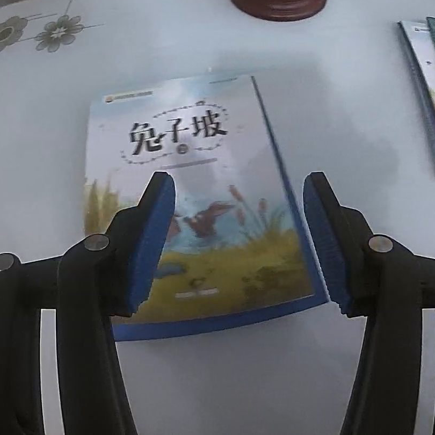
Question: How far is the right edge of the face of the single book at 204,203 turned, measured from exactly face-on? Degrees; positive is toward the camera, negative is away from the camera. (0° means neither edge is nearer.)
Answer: 6

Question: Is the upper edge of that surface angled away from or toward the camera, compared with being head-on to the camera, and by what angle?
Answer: 20 deg away

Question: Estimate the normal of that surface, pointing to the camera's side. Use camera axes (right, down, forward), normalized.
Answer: x=-0.06, y=-0.30, z=-0.95

